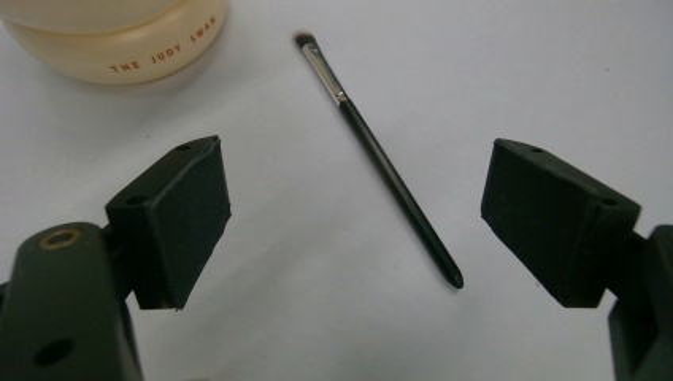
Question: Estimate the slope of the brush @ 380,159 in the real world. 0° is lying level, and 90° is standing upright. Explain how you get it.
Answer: Ends: upper 298,31; lower 462,287
Axis, lower to upper (right, down, forward): [-0.48, -0.83, 0.28]
Up: [0.07, -0.33, -0.94]
Result: 1°

